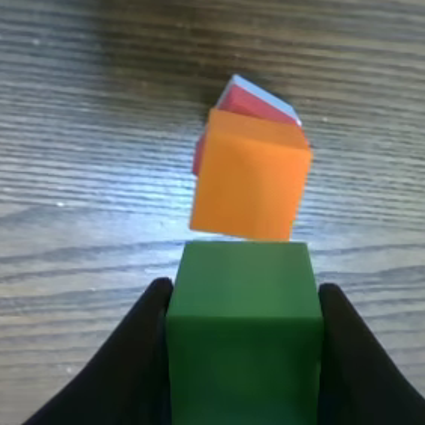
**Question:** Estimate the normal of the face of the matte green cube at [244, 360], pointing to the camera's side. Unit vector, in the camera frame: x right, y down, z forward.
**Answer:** (-0.06, 0.33, -0.94)

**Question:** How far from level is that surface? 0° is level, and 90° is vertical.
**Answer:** 6 degrees

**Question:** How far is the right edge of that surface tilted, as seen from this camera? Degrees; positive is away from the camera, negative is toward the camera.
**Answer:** 0

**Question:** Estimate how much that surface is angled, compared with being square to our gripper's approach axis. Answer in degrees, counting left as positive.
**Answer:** -5

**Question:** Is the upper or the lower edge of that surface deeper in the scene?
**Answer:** lower

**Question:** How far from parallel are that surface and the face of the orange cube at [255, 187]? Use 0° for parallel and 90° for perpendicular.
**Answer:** 3 degrees

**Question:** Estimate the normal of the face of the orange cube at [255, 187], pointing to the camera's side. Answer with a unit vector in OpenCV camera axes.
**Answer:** (-0.04, 0.37, -0.93)

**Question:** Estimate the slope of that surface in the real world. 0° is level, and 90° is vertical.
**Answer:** 3 degrees

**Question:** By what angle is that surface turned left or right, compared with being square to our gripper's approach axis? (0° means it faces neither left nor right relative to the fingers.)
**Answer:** 6 degrees right

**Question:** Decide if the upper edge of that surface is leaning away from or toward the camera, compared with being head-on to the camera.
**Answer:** toward

